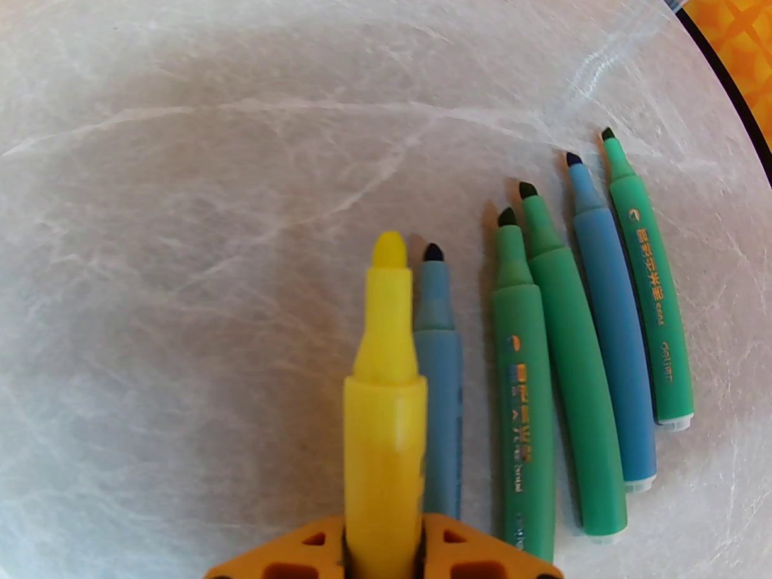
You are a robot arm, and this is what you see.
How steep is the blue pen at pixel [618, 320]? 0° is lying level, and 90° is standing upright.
3 deg
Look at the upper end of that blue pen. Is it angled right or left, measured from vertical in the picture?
left
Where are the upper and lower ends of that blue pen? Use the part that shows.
[568, 152] and [639, 491]
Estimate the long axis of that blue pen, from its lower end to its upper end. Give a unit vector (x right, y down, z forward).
(-0.13, -0.95, 0.27)
